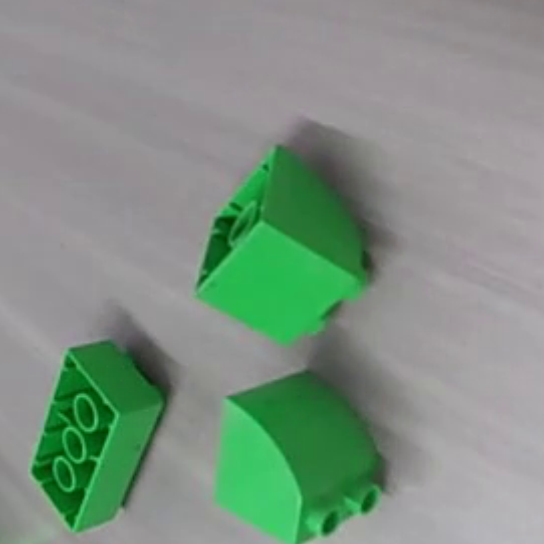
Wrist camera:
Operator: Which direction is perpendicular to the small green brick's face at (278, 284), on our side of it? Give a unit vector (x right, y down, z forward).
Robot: [-0.10, 0.69, -0.72]
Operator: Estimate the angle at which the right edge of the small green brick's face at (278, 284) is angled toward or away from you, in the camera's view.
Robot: 7 deg toward
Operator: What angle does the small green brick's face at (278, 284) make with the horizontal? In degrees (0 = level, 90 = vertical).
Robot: 47 deg
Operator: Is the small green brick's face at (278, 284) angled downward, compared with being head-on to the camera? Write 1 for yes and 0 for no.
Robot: 1
